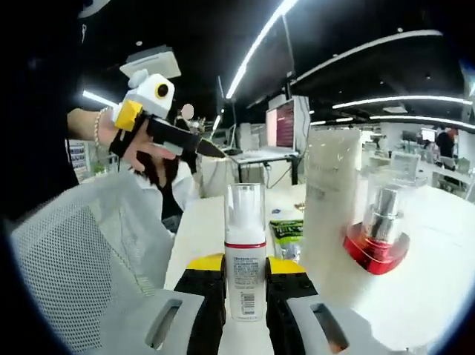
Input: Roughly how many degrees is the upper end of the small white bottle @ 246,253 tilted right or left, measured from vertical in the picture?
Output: 1 deg left
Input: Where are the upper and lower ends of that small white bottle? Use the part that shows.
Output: 245,184 and 247,321
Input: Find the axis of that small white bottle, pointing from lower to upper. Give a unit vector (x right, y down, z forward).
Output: x=-0.01, y=-1.00, z=0.09
